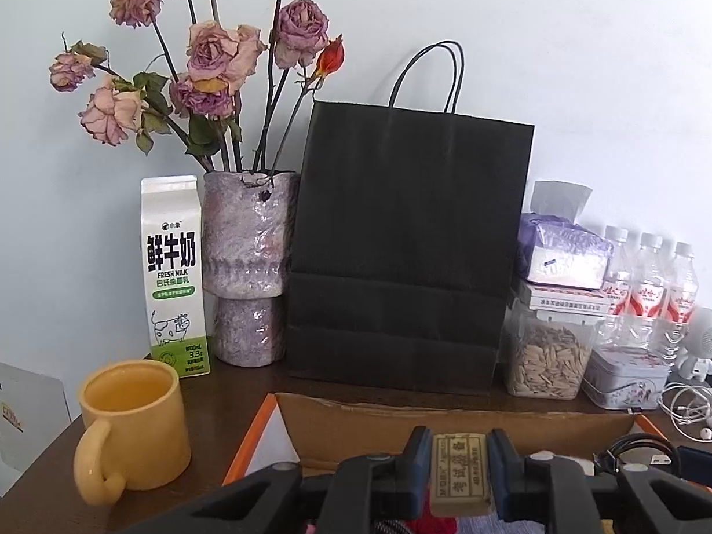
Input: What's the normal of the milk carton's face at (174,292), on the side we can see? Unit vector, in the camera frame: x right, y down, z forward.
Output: (0.50, 0.20, -0.84)
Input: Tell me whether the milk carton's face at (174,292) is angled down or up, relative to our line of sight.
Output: Down
